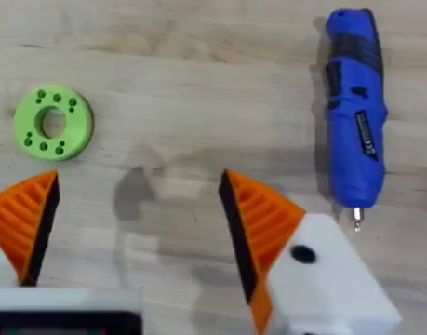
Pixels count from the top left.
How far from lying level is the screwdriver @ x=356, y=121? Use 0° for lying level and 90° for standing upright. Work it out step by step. Ends: upper x=355, y=6; lower x=357, y=231
Axis, lower to upper (right, down, forward): [0.02, -1.00, 0.07]
Up: [0.12, -0.03, -0.99]
Result: 2°
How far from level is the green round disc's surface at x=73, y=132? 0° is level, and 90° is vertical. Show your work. Normal (right, down, forward): [0.12, -0.02, -0.99]
Up: [0.12, -0.03, -0.99]
Result: 0°
